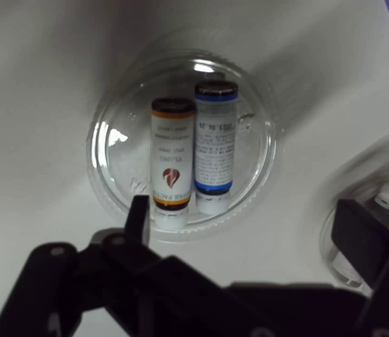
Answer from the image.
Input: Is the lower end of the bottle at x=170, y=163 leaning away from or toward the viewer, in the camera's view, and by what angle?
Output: away by 24 deg
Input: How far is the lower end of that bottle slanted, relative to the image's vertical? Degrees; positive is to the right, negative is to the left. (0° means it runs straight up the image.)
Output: 0
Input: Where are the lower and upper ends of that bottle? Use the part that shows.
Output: x=170, y=228 and x=171, y=97
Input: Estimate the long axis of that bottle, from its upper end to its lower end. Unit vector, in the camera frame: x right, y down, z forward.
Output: x=-0.03, y=0.92, z=0.40
